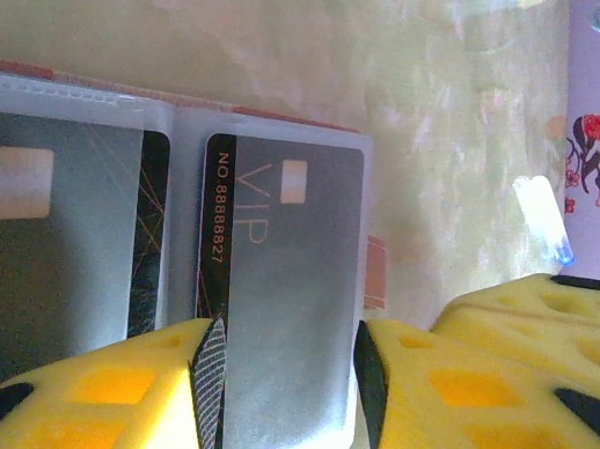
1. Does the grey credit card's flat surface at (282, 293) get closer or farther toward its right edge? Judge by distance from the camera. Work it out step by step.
Normal (right, down, forward): [0.72, 0.14, -0.68]
Result: Farther
